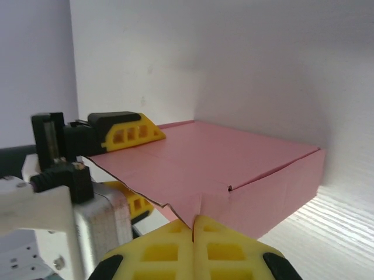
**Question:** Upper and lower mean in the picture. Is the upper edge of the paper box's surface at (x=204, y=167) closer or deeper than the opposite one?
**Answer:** deeper

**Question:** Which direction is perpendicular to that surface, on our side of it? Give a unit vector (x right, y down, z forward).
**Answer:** [0.02, -0.97, -0.26]

